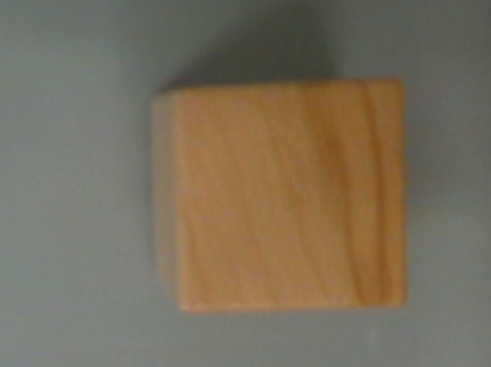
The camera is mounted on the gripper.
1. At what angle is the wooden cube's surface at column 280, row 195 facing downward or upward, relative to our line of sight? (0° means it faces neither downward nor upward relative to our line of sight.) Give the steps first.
Normal (right, down, forward): [0.18, 0.06, -0.98]
Result: 4° downward.
